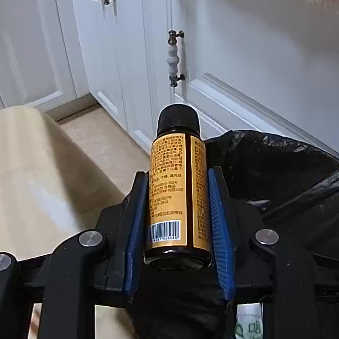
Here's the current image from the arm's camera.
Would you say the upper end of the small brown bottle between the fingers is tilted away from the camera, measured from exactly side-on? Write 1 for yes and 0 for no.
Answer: 1
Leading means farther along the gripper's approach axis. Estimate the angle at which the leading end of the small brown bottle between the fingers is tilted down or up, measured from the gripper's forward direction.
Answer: 31 degrees up
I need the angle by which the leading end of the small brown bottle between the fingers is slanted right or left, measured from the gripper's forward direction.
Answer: 1 degree right
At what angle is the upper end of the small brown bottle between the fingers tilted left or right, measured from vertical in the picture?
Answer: 0 degrees
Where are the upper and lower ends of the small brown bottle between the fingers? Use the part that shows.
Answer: (x=179, y=104) and (x=177, y=270)
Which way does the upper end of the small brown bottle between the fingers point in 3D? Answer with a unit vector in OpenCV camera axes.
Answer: [0.02, -0.85, 0.53]
